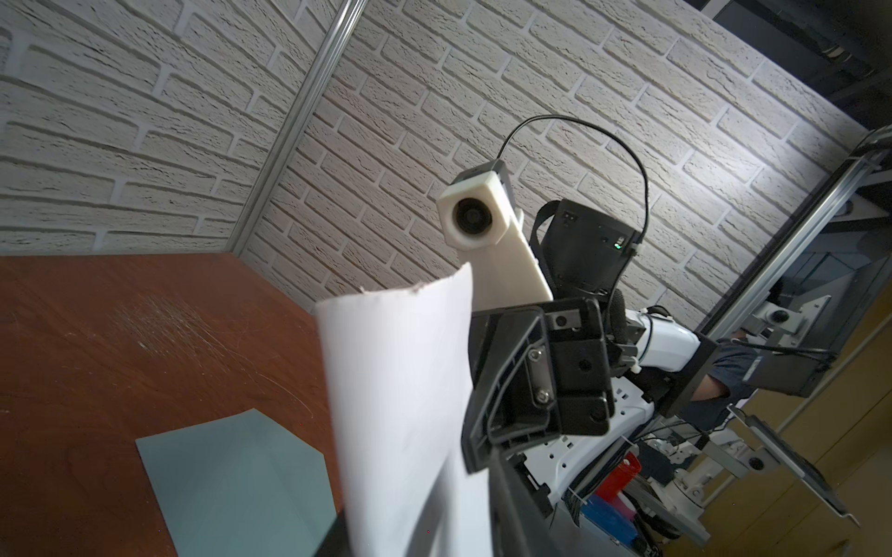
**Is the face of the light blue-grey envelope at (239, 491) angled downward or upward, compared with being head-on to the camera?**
Up

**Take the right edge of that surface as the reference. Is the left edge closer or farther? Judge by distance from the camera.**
Closer

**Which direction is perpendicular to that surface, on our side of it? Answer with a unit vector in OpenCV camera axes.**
(0.56, -0.82, -0.14)

